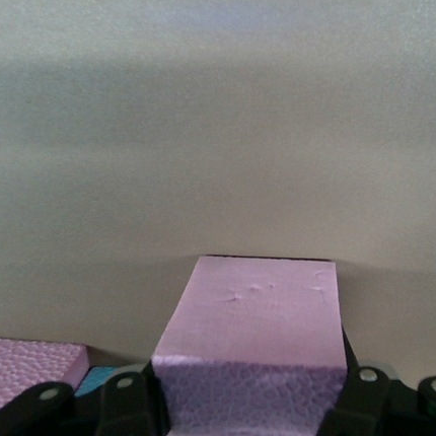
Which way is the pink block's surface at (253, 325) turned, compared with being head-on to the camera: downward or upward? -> Up.
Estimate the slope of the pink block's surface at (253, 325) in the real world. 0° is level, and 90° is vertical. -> 89 degrees.
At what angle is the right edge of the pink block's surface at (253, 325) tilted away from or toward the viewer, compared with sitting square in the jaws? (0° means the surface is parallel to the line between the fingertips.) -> Away by 1 degree.
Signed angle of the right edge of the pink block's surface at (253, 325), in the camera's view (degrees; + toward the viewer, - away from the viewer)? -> 3
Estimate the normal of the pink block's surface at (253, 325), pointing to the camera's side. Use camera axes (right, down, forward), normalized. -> x=-0.05, y=-0.92, z=-0.38
